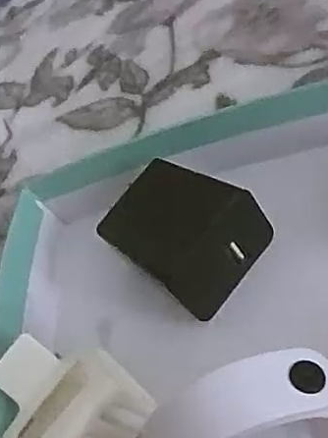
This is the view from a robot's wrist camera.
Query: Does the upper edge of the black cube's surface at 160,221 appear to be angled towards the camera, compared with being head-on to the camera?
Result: No.
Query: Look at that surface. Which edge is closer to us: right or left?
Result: Right.
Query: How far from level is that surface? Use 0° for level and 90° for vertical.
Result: 5°.
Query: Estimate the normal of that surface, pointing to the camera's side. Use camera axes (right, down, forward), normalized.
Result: [-0.51, -0.56, -0.65]
